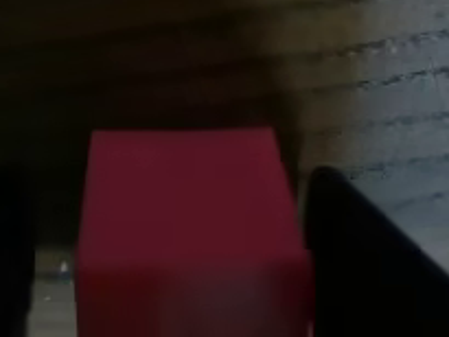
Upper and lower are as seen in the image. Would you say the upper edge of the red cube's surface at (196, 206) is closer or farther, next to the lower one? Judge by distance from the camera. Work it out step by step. Normal (right, down, forward): (0.04, -0.81, -0.59)
Result: Farther
